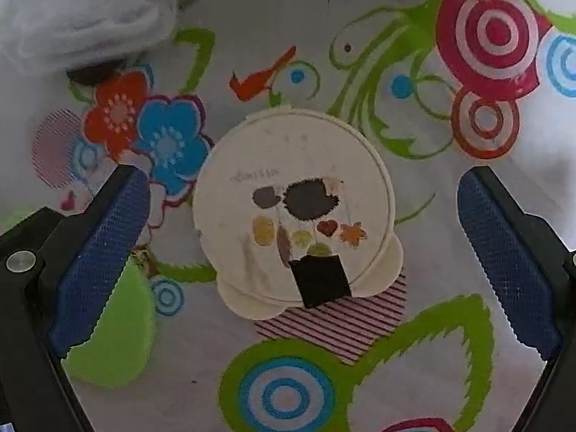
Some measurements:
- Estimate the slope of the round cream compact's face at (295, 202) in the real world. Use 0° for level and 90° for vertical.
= 3°.
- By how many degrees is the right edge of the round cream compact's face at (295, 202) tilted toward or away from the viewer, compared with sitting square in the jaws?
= 5° toward the viewer.
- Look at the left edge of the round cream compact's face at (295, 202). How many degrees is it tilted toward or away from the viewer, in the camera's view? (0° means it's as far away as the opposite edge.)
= 6° away from the viewer.
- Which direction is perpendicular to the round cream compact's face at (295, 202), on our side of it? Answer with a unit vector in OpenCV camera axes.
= x=-0.12, y=0.02, z=-0.99
